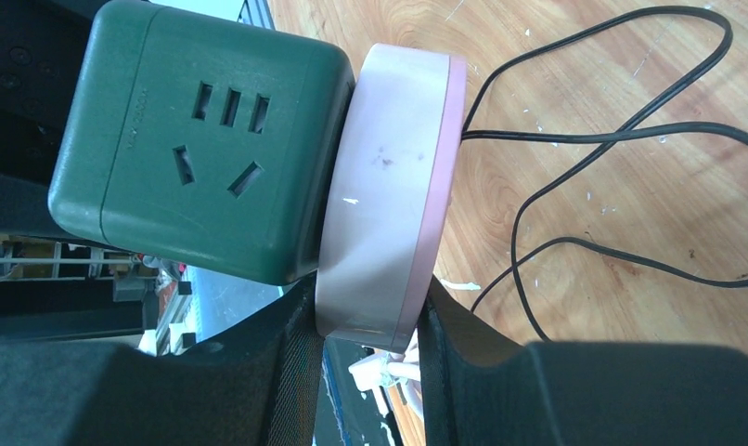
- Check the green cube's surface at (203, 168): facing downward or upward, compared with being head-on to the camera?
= upward
